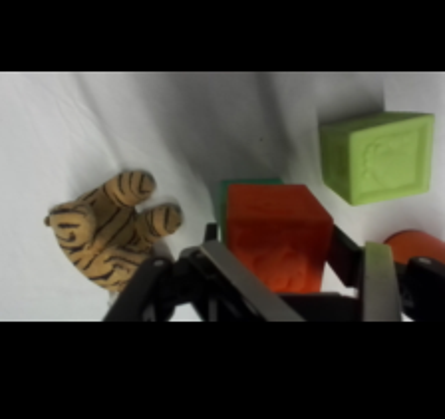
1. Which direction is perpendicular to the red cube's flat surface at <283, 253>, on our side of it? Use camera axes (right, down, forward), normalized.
[0.02, 0.27, -0.96]
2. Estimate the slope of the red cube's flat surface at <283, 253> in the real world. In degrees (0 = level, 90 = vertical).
6 deg
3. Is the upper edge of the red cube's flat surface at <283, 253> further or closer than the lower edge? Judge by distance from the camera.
closer
